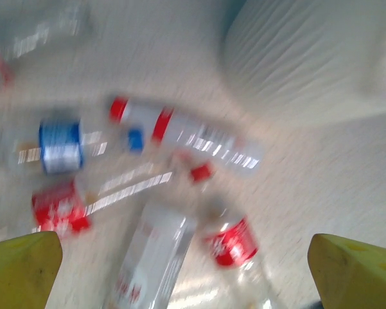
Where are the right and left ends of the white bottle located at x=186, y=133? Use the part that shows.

x=260, y=162 and x=111, y=104

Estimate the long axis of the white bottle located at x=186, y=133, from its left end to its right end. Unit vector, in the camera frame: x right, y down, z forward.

(0.93, 0.36, 0.06)

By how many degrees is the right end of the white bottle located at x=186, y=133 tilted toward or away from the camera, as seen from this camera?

Away by 1°.

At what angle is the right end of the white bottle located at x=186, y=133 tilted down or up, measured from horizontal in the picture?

Down by 21°.

